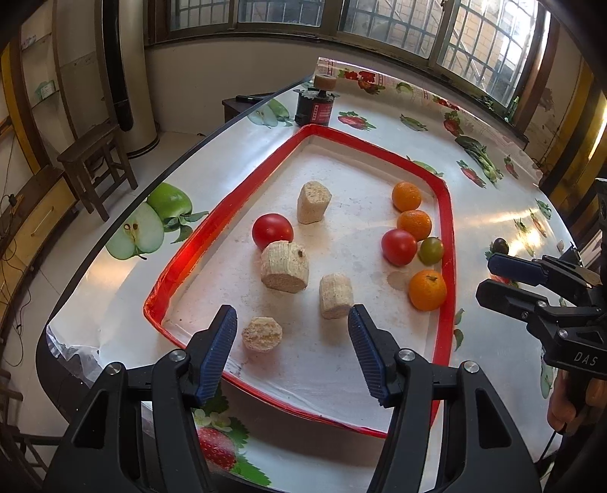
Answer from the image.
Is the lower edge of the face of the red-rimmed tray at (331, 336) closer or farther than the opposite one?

Closer.

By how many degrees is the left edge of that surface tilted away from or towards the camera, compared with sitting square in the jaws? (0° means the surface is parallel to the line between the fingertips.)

6° towards the camera.

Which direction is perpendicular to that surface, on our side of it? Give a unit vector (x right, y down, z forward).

[0.16, -0.58, -0.80]

